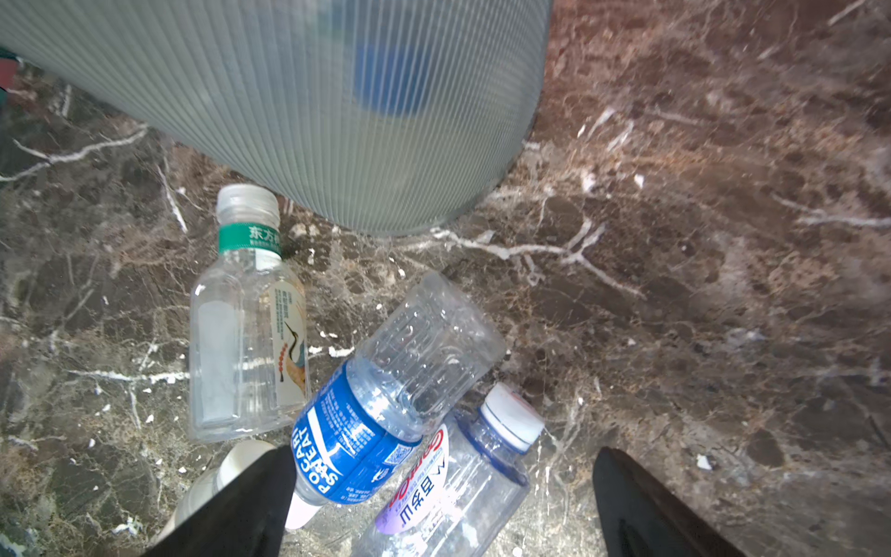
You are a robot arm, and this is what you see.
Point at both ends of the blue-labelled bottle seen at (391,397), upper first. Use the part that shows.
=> (477,306) and (279,516)
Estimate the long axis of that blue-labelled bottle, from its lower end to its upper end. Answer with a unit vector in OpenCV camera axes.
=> [0.71, -0.70, 0.01]
